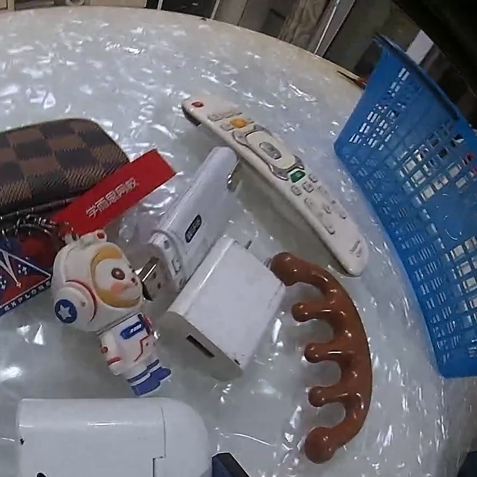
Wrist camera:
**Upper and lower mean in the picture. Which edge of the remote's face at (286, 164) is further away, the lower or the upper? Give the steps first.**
Normal (right, down, forward): [0.47, -0.53, -0.71]
Result: Upper.

